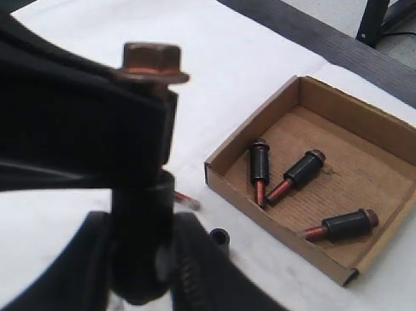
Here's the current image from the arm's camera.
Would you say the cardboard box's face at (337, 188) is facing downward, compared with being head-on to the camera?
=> no
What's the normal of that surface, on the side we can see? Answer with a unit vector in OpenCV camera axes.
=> (-0.01, -0.57, -0.82)
